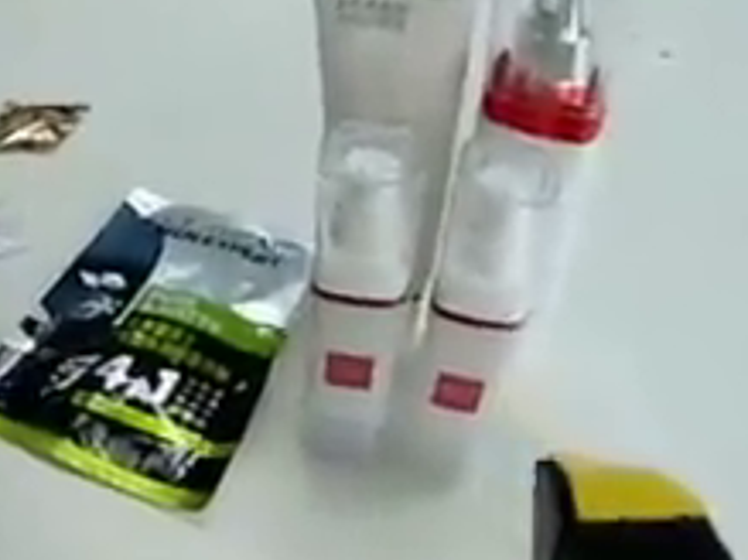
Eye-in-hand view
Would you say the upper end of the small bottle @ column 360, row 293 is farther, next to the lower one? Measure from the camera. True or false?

false

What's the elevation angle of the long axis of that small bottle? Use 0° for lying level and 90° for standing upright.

84 degrees

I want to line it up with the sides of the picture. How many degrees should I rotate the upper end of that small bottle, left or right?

turn it 5 degrees left

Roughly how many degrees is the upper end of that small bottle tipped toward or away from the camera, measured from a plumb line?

6 degrees away from the camera

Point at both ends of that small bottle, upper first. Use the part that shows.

column 372, row 125 and column 340, row 459

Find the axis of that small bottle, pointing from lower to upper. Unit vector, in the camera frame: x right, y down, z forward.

(0.07, -0.81, -0.59)

